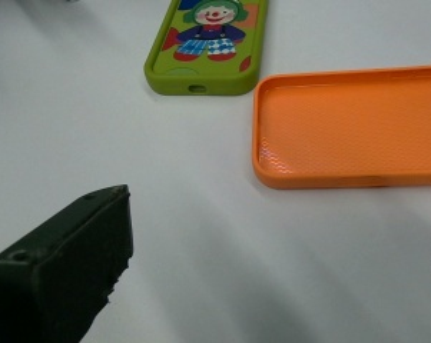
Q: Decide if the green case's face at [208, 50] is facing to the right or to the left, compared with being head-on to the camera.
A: Left.
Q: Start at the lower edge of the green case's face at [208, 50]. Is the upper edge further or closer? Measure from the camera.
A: Further.
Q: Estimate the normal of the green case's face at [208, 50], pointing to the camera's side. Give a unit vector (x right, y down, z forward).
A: (-0.19, -0.53, -0.83)
